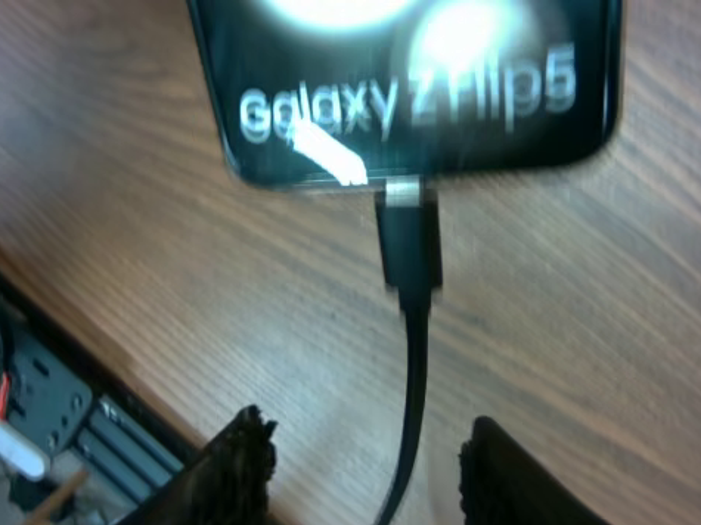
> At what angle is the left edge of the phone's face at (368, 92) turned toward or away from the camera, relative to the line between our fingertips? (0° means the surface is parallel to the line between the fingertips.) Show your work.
Normal (right, down, forward): x=-0.33, y=0.32, z=-0.89
Line between the fingertips: x=1.00, y=0.01, z=-0.06
Result: 16 deg away
